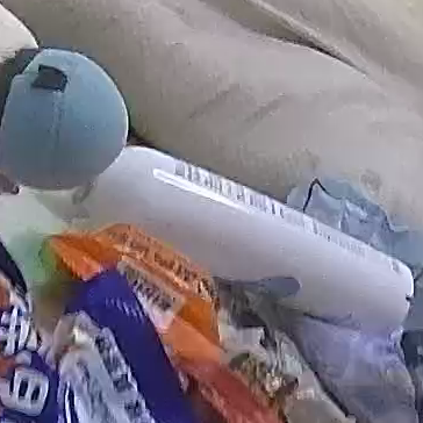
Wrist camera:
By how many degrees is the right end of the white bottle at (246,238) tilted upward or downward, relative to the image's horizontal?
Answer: Down by 24 degrees
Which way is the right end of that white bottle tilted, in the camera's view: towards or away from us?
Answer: Away
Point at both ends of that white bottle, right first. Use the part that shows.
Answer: (406,315) and (82,170)
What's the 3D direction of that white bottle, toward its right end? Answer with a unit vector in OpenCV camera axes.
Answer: [0.86, 0.39, 0.34]
